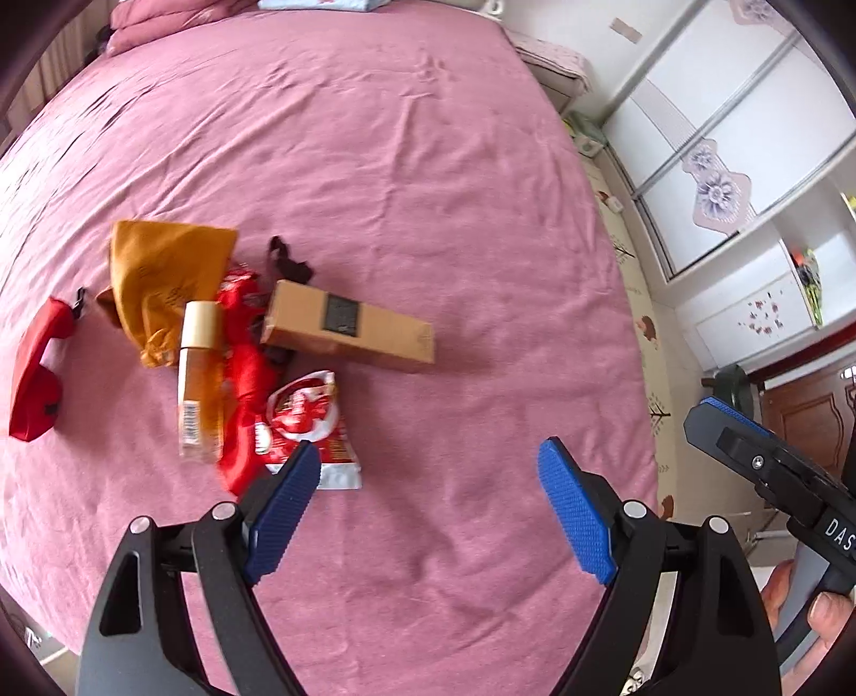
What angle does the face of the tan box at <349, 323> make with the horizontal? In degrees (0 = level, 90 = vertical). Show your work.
Normal (right, down, forward): [0.57, -0.27, -0.77]
Up: [0.26, -0.34, -0.90]
Result: 20 deg
